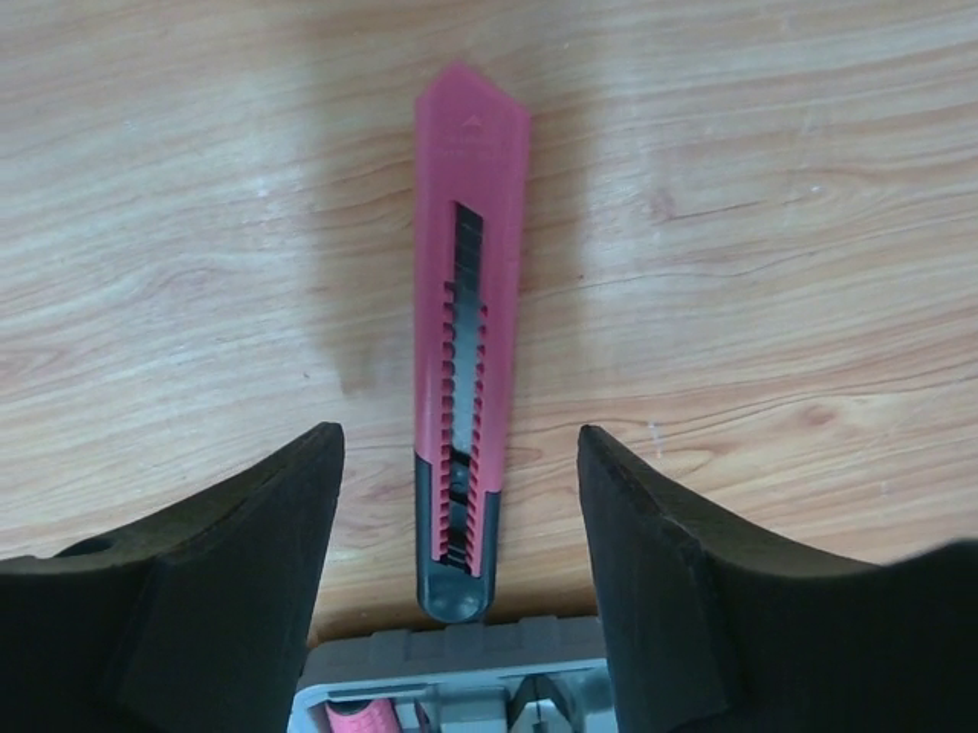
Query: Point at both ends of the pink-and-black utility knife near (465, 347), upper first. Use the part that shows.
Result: (475, 65) and (455, 622)
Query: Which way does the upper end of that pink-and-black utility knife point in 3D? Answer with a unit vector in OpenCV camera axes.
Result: x=0.05, y=-0.86, z=-0.51
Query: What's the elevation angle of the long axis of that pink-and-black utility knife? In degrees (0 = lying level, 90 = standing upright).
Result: 3 deg.
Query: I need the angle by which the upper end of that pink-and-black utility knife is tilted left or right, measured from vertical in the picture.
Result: 2 deg right.
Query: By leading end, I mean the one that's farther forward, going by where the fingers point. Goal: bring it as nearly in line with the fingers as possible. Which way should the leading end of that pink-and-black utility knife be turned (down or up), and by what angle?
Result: Turn it 70 deg down.
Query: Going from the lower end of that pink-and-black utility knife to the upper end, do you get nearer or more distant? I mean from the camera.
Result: Nearer.
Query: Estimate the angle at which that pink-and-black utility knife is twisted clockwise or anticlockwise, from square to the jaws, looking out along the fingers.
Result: 3 deg clockwise.
